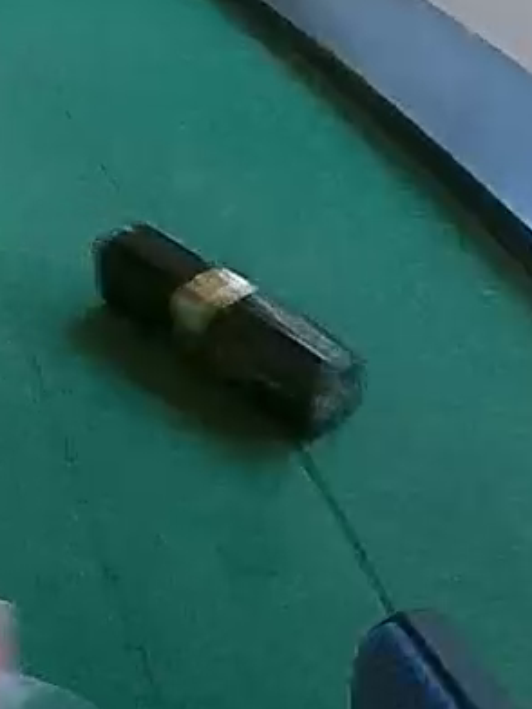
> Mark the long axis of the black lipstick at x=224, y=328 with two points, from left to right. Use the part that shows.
x=97, y=241 and x=349, y=417
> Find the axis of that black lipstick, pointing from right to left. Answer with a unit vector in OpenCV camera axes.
x=-0.71, y=-0.49, z=0.51
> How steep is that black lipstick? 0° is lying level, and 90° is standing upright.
1°
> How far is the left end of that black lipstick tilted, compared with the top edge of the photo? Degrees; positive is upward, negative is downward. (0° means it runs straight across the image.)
35
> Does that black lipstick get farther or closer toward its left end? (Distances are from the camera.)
farther
